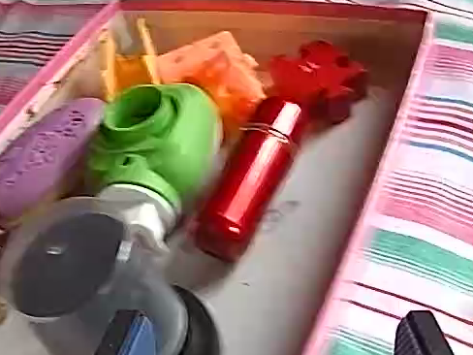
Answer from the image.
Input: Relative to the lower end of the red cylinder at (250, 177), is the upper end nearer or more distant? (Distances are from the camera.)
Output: more distant
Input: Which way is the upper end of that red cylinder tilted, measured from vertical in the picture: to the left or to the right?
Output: right
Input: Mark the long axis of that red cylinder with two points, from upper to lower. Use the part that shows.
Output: (289, 100) and (211, 255)
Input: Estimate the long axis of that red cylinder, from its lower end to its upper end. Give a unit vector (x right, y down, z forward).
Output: x=0.39, y=-0.75, z=0.53
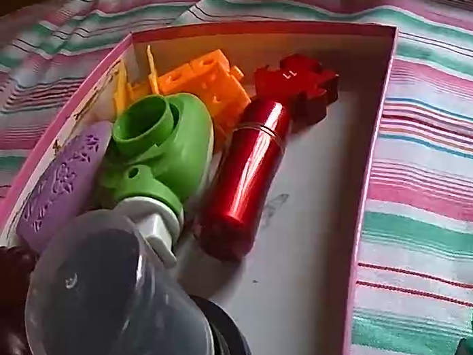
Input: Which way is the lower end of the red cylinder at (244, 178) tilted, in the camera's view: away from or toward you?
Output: toward
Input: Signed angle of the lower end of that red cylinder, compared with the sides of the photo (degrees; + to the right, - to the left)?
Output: -19
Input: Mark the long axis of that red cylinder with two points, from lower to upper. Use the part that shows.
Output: (221, 259) and (274, 100)
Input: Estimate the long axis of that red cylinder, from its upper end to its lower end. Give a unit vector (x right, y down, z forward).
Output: x=-0.28, y=0.78, z=-0.56
